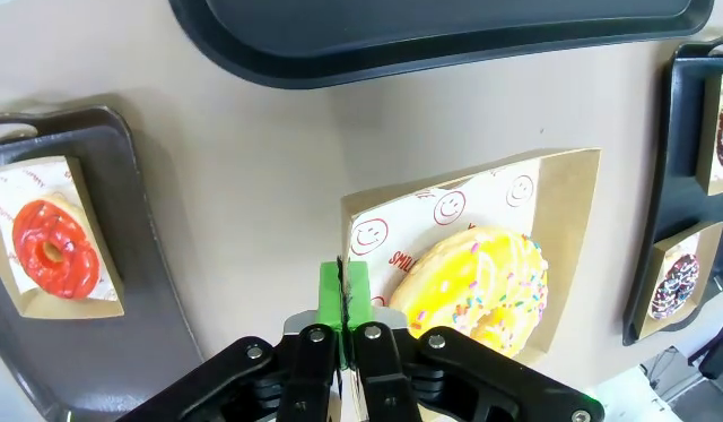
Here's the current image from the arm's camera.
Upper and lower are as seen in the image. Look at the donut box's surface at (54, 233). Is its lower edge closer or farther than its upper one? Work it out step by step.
Normal (right, down, forward): (0.19, 0.31, -0.93)
Result: farther
